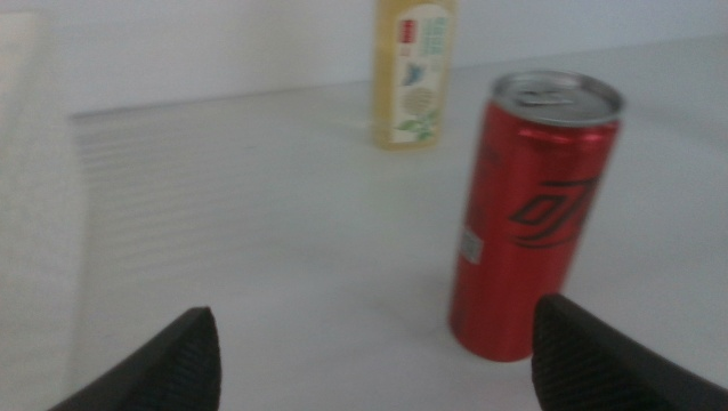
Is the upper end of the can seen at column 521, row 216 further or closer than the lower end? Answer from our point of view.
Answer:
Closer.
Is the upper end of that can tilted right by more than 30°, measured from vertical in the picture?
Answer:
No.
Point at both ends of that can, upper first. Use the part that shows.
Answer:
column 568, row 71 and column 477, row 355
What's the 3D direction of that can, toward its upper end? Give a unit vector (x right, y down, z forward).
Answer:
[0.07, -0.80, -0.60]
